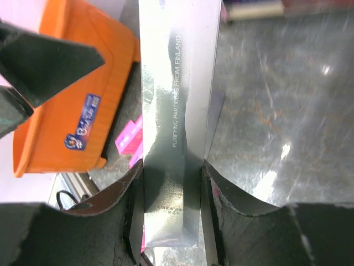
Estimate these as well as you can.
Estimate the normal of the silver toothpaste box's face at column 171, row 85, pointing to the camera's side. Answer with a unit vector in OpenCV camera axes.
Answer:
(0.00, 0.34, -0.94)
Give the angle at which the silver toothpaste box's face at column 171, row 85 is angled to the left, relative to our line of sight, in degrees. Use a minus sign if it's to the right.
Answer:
2
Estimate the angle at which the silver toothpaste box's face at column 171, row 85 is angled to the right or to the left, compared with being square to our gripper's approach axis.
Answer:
left by 1 deg
